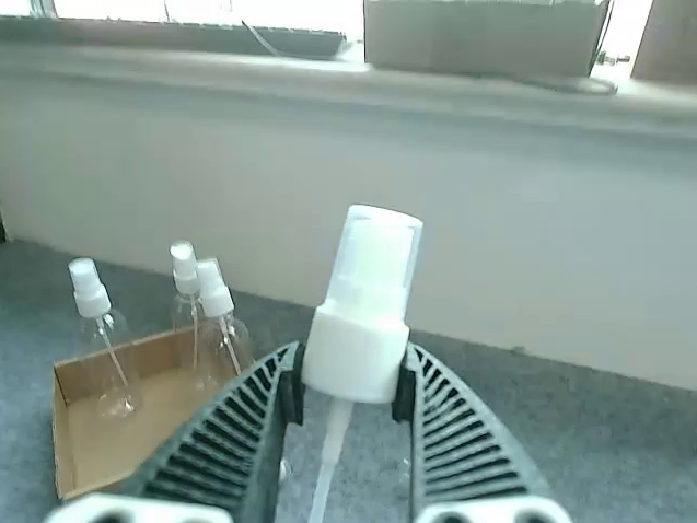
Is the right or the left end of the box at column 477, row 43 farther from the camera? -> The left end.
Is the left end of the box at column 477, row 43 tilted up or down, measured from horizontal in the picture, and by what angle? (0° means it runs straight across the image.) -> 2° up.
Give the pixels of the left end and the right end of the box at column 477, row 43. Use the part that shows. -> column 363, row 39 and column 600, row 47
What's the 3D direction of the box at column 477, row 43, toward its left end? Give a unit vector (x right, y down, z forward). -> (-0.93, -0.17, 0.34)
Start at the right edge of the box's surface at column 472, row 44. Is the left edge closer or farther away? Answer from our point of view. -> Farther away.
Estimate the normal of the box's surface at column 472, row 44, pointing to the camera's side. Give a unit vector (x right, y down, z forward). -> (-0.38, 0.49, -0.78)
